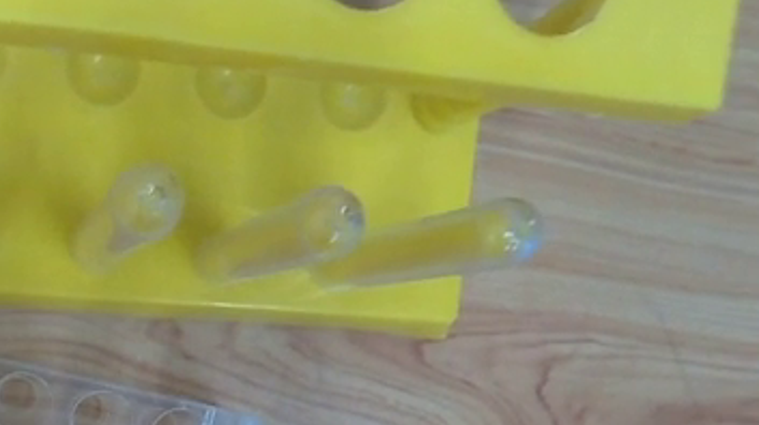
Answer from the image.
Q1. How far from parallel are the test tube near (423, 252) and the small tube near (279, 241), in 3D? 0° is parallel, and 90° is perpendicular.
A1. 1 degree

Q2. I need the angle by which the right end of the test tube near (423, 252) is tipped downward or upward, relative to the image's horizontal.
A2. 12 degrees up

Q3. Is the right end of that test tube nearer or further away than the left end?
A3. Nearer

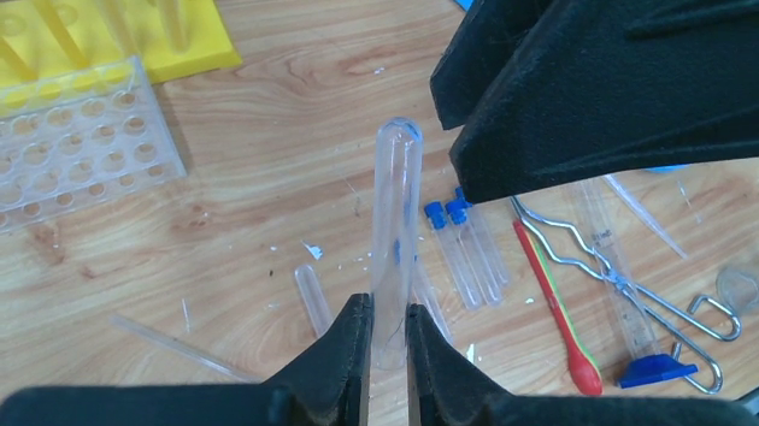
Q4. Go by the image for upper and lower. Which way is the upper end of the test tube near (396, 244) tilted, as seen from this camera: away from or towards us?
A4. Towards

